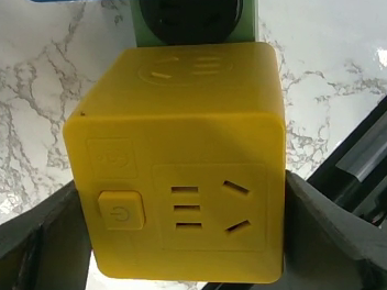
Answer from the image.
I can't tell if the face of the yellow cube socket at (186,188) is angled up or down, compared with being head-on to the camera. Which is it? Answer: Down.
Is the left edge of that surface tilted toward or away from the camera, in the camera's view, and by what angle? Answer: 5° away from the camera.
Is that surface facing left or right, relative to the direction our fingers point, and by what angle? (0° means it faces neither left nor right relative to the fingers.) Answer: 4° left.
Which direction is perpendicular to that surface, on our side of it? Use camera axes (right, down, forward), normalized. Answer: x=-0.06, y=0.43, z=-0.90
